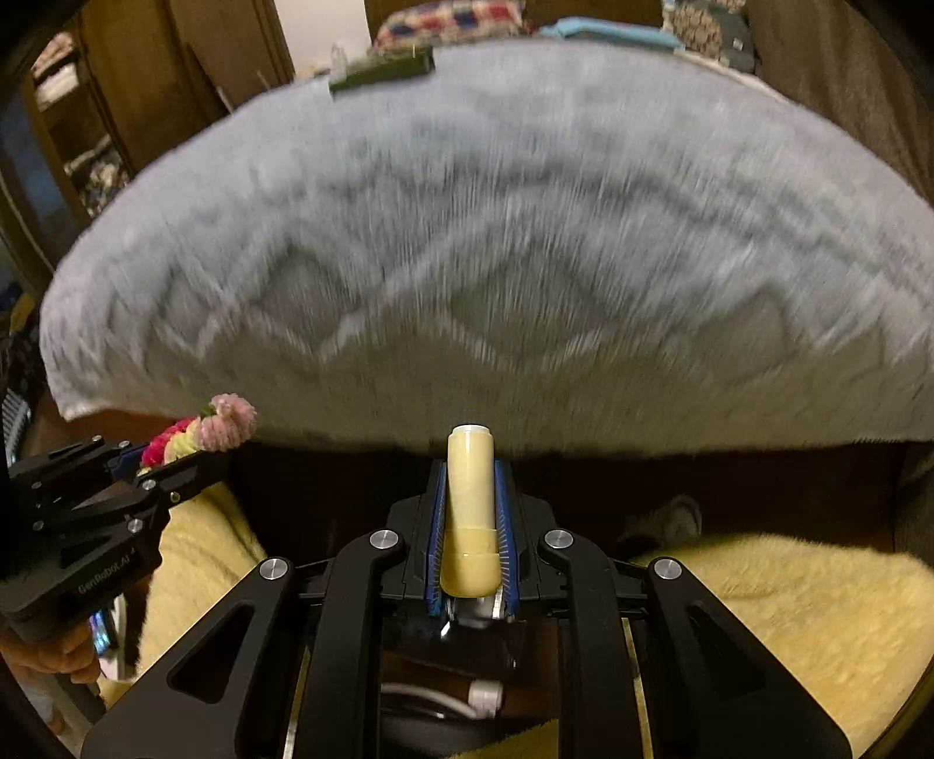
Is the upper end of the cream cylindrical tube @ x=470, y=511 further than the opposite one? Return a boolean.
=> True
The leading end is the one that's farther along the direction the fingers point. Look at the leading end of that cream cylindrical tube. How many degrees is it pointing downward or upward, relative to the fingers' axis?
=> 44° up.
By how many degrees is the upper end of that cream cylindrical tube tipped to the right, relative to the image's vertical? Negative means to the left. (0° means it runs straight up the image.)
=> 1
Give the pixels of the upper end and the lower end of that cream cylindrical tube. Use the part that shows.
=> x=472, y=424 and x=469, y=597
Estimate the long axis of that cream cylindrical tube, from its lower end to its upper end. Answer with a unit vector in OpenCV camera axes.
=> (0.02, -0.85, 0.53)
